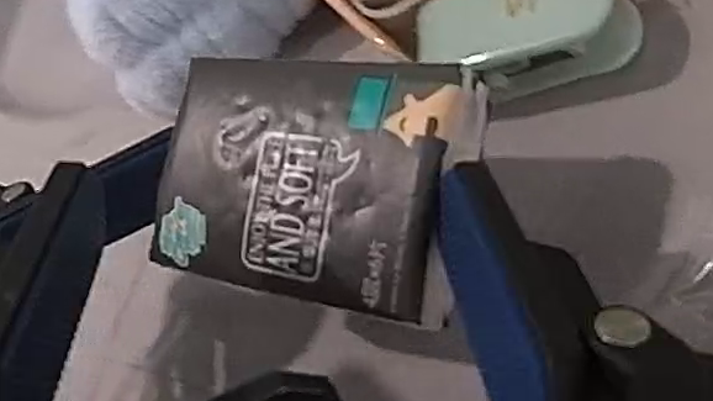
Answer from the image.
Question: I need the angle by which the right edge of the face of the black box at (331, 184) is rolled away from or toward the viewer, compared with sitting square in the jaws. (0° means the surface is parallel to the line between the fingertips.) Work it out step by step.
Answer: Normal (right, down, forward): x=-0.32, y=-0.14, z=-0.94
Line between the fingertips: x=0.99, y=-0.01, z=0.11
Result: 25 degrees toward

